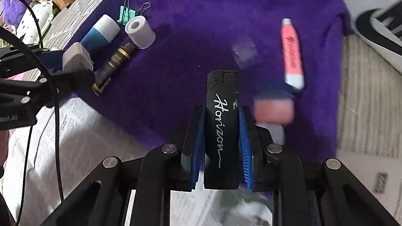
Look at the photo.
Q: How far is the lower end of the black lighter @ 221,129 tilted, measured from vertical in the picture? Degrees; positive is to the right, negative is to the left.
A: 0
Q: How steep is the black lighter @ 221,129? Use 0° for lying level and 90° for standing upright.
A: 4 deg
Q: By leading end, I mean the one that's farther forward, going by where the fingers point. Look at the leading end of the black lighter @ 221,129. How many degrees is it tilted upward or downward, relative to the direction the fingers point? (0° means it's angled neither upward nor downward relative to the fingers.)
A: 48 deg up
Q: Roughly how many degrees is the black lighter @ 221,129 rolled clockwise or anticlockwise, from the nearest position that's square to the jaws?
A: 0 deg
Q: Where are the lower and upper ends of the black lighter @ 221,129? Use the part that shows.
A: 221,189 and 221,69
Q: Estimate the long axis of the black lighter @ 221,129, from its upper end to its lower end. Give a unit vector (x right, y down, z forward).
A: x=-0.04, y=0.98, z=-0.20
